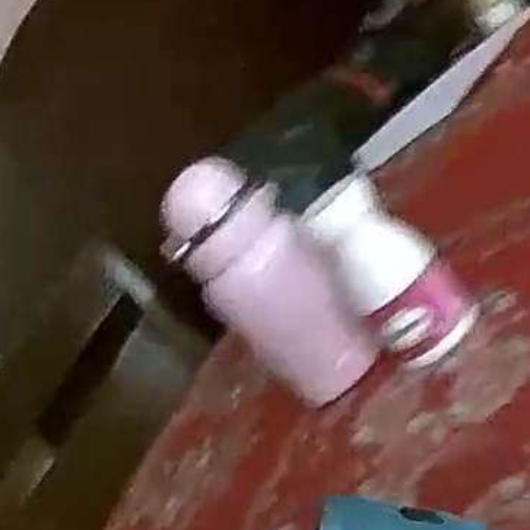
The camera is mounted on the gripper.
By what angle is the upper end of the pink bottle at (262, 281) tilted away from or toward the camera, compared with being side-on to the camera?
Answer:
toward by 8°
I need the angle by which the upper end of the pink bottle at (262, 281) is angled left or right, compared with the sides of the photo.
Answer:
left by 37°
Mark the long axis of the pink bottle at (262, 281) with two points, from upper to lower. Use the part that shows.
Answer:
(181, 171) and (348, 390)
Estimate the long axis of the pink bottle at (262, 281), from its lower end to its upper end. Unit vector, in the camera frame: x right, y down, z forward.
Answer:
(-0.63, -0.77, -0.13)
